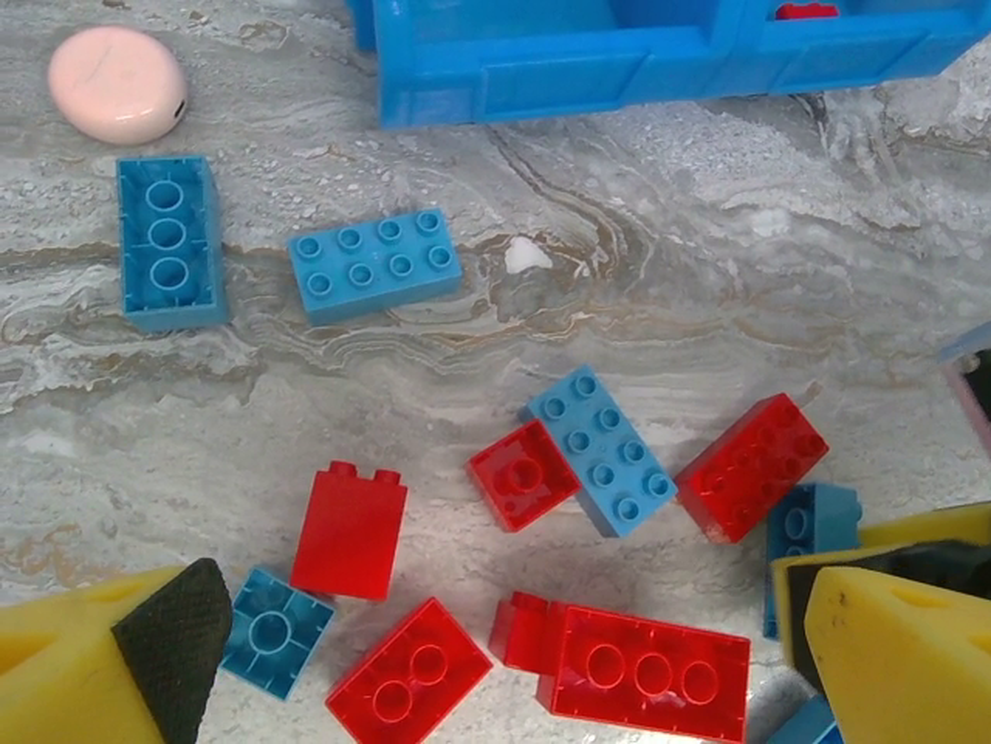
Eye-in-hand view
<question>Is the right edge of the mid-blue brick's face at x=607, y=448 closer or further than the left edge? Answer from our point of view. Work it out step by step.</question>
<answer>Normal (right, down, forward): (0.20, -0.26, -0.94)
Result: further</answer>
